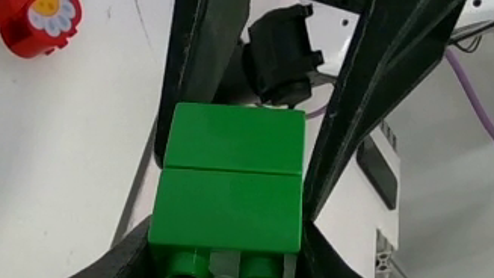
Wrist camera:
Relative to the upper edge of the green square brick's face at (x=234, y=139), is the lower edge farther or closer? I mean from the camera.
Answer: closer
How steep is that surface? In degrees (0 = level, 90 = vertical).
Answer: 57 degrees
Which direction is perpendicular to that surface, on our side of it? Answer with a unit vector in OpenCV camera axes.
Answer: [0.00, -0.61, -0.79]
